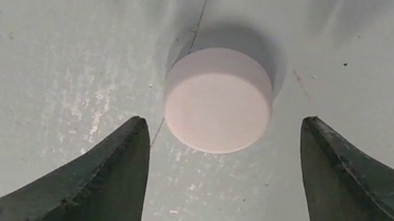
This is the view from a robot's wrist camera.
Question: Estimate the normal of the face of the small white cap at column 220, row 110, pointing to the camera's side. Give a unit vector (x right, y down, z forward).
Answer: x=-0.08, y=0.54, z=-0.84

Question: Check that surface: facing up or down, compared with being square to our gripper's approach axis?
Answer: up

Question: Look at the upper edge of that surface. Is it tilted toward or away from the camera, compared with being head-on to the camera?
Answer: toward

